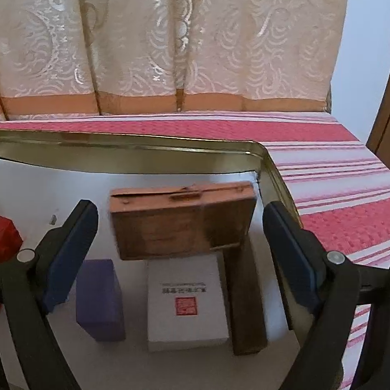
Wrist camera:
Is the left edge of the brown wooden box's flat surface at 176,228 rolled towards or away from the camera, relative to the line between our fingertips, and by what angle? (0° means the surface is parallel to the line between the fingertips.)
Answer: towards by 9 degrees
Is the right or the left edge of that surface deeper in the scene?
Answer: right
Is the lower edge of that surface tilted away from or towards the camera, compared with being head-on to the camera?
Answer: away
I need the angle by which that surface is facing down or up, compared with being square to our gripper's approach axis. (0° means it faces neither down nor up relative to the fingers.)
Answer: down by 15 degrees
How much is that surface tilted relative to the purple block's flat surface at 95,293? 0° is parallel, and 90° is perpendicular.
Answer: 88 degrees
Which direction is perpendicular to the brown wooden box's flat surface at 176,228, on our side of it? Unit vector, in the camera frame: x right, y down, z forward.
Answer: [0.20, 0.68, -0.70]
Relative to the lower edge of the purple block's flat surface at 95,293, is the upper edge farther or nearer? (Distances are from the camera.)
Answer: farther
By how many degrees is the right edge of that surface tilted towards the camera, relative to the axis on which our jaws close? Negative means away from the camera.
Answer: -5
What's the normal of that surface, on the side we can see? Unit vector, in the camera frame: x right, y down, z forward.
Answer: [0.13, -0.71, -0.69]
